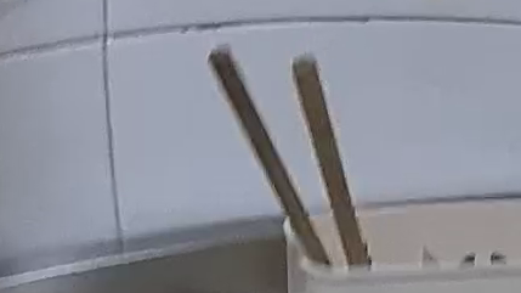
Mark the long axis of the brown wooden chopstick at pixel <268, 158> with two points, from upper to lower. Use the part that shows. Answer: <215, 48> and <323, 267>
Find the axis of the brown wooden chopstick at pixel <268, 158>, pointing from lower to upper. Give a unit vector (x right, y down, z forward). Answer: [-0.40, -0.79, -0.47]
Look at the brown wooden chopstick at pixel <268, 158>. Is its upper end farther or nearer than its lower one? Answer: nearer
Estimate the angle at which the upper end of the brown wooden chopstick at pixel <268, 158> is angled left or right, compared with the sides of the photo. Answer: 26° left
